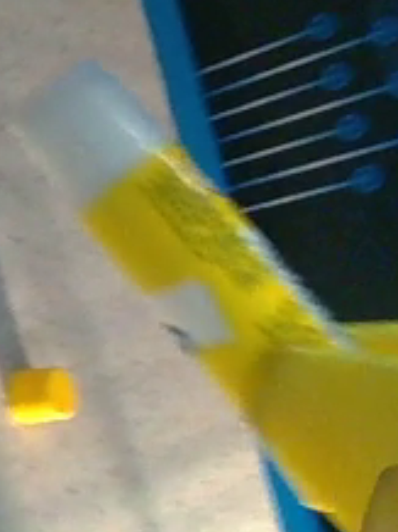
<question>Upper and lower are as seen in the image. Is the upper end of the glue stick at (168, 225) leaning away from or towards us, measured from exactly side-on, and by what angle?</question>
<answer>1° towards us.</answer>
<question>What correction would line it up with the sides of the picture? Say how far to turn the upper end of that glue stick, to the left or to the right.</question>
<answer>Turn it 39° to the right.</answer>
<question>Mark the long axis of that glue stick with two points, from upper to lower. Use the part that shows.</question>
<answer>(54, 83) and (291, 379)</answer>
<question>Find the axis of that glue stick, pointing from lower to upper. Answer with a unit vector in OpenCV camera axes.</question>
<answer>(-0.60, -0.80, -0.06)</answer>
